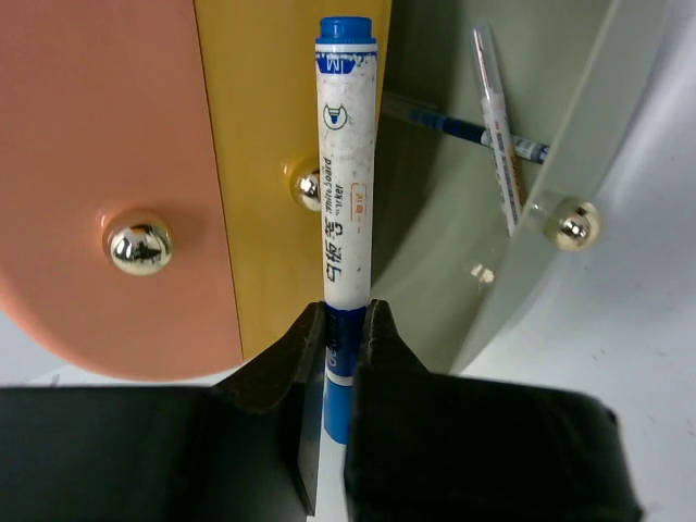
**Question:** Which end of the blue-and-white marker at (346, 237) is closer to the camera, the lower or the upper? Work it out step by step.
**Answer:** Ends: upper (352, 17); lower (341, 443)
Axis, lower to upper (right, down, forward): x=0.03, y=-0.87, z=-0.50
Result: upper

